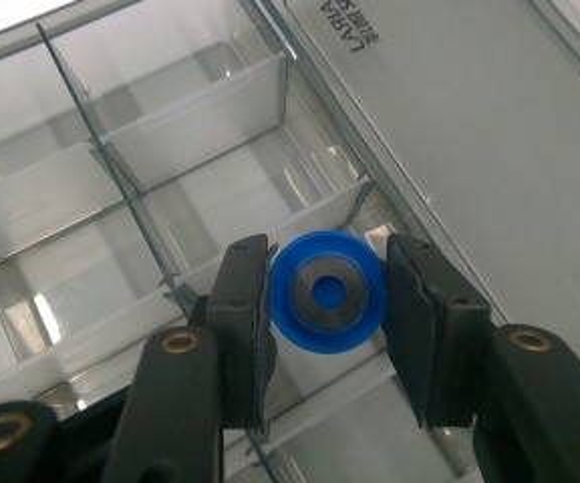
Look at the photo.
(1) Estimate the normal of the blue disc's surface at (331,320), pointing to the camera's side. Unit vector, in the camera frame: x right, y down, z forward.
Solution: (-0.03, 0.08, -1.00)
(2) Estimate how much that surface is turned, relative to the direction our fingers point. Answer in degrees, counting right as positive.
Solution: -2
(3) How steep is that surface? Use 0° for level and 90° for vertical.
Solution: 20°
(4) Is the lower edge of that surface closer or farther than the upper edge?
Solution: farther
